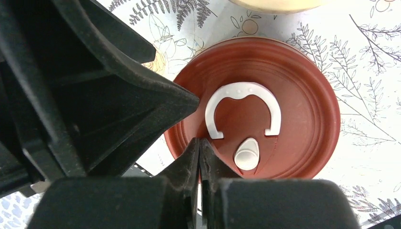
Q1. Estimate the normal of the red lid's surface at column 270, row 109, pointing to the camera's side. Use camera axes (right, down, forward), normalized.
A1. x=-0.19, y=0.34, z=-0.92

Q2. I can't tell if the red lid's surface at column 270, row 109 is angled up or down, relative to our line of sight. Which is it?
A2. Down.

